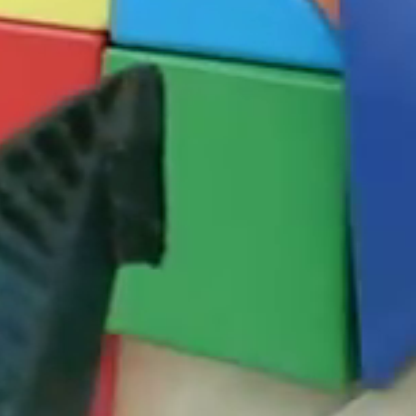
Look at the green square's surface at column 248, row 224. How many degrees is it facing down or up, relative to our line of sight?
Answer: 16 degrees down
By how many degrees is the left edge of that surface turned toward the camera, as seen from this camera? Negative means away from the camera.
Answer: -30
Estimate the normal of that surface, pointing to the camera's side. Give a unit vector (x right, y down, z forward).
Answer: x=-0.51, y=0.23, z=-0.83
